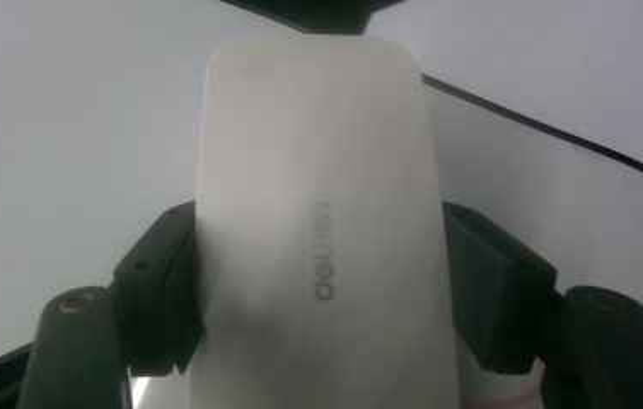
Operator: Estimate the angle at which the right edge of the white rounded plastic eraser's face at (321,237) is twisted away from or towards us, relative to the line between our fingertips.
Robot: 0°
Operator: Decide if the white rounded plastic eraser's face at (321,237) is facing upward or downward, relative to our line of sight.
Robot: Up
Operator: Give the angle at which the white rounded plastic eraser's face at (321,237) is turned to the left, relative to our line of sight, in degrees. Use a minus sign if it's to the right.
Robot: -6
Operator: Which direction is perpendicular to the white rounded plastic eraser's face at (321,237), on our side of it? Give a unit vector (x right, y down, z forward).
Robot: [0.11, -0.25, -0.96]
